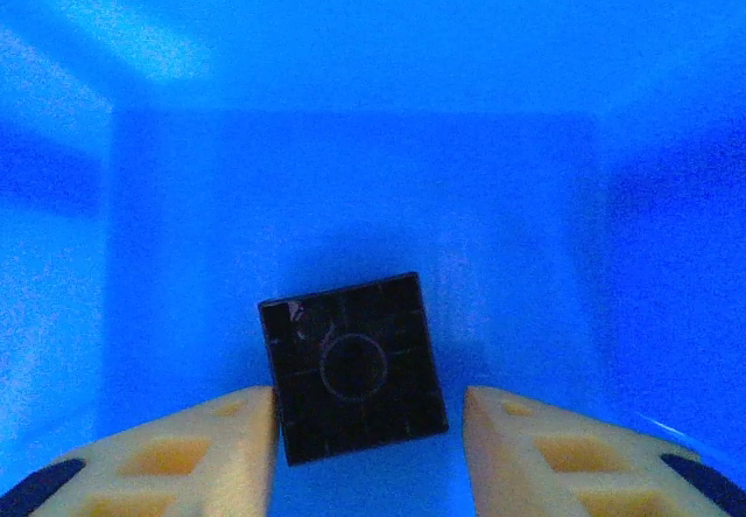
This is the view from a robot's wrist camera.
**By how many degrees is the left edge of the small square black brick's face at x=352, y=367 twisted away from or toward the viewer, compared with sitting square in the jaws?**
3 deg toward the viewer

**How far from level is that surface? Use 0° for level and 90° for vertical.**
2 deg

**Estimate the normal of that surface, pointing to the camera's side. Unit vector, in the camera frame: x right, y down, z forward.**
[0.06, -0.07, -1.00]

